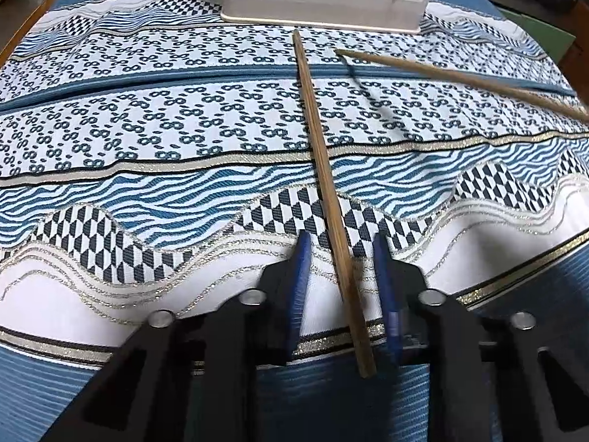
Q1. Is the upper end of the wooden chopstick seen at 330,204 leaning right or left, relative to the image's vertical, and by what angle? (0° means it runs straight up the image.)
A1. Left by 12°

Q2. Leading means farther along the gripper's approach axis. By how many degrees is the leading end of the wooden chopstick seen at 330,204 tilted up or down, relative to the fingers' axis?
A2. Up by 43°

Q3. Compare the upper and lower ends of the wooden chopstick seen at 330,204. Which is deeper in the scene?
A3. Upper

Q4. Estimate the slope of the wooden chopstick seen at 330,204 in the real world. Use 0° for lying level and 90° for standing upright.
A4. 1°

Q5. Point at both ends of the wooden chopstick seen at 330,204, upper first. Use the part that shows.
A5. 296,29 and 369,376

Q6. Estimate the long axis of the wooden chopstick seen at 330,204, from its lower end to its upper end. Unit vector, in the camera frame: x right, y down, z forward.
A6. x=-0.14, y=-0.92, z=0.37

